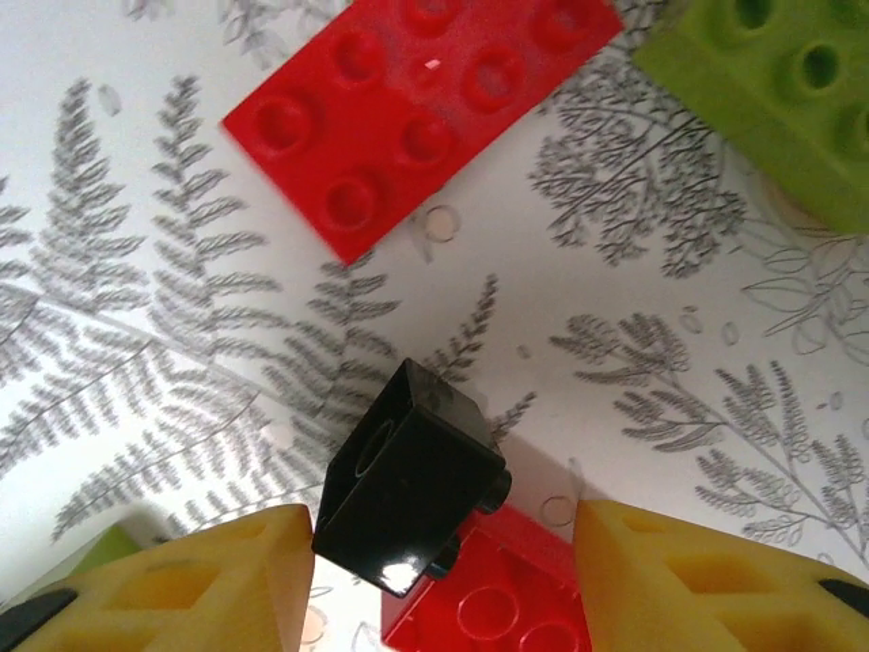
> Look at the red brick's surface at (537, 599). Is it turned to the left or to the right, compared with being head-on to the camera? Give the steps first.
Normal (right, down, forward): (0.15, 0.10, -0.98)
Result: to the right
